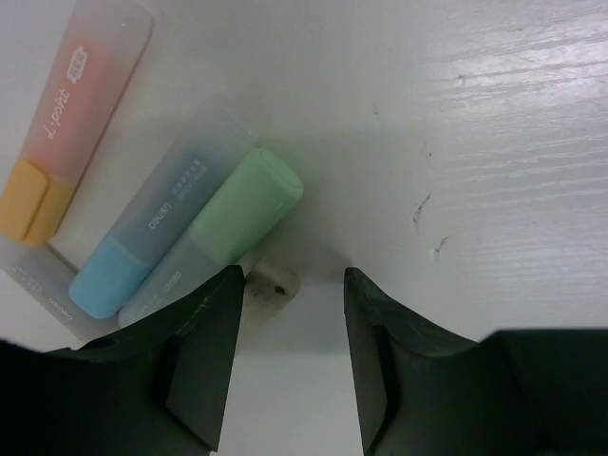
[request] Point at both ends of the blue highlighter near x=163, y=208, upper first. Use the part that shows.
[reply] x=234, y=112 and x=86, y=313
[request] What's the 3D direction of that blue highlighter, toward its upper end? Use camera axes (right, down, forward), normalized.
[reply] (0.65, -0.67, -0.36)
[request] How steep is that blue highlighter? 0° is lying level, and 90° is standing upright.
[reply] 5 degrees
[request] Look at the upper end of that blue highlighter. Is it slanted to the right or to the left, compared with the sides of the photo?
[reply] to the right
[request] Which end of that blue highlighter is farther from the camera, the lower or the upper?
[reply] the lower end
